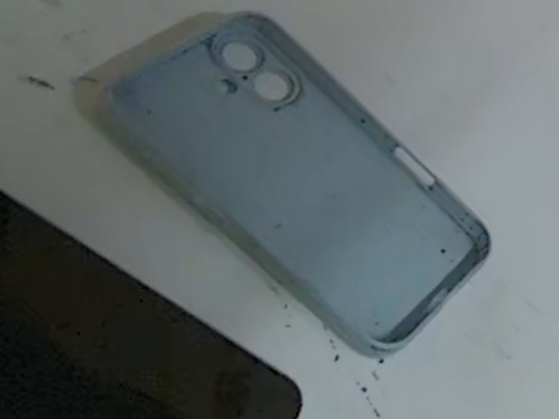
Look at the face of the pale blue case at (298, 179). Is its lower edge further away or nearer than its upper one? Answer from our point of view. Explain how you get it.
Normal (right, down, forward): x=0.36, y=-0.47, z=-0.81
Result: nearer

